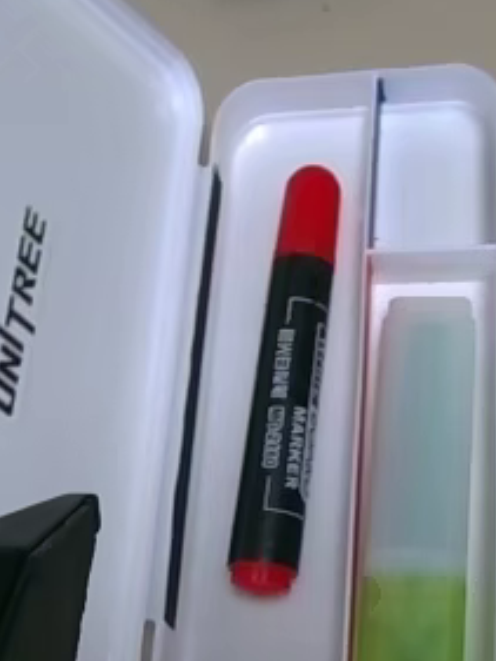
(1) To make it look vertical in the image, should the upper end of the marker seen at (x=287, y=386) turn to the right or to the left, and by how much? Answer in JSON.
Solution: {"turn": "left", "degrees": 7}
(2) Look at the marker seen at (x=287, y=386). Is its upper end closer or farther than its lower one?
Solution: Farther.
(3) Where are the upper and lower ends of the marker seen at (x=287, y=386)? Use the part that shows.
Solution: (x=314, y=165) and (x=262, y=596)
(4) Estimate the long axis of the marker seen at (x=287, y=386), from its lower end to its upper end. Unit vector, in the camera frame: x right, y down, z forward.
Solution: [0.13, -0.87, 0.47]
